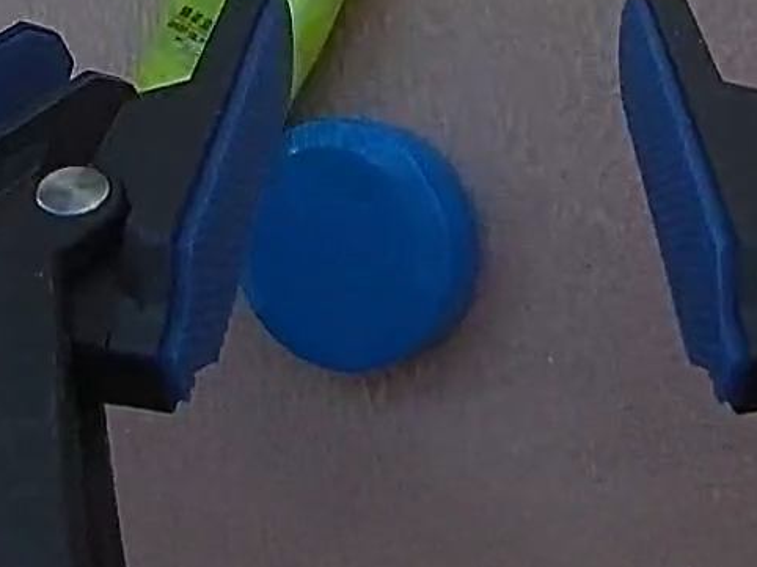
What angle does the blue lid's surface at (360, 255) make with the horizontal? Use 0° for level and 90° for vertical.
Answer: 3°
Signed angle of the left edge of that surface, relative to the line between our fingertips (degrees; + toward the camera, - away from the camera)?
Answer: -26
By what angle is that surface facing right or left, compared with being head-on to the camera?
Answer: left by 32°
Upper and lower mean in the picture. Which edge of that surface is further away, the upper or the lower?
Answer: lower
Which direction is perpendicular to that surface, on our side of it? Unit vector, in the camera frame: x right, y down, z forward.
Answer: (-0.51, 0.16, -0.85)
